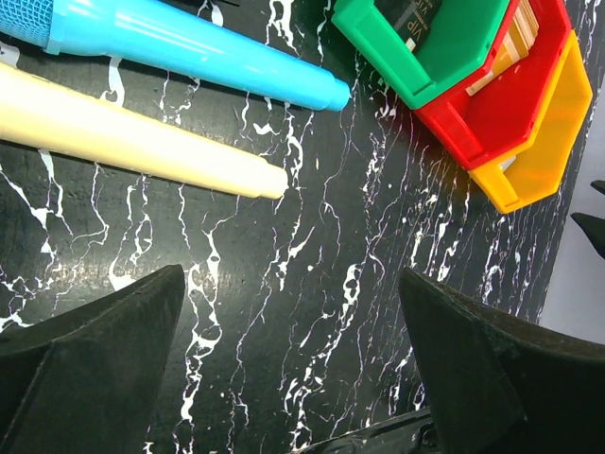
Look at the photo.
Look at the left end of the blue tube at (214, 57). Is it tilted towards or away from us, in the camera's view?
Towards us
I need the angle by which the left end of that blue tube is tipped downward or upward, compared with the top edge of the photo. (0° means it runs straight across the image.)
16° upward
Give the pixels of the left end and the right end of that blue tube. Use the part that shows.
(44, 7) and (349, 96)
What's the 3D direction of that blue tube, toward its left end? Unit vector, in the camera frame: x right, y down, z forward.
(-0.74, 0.03, -0.67)
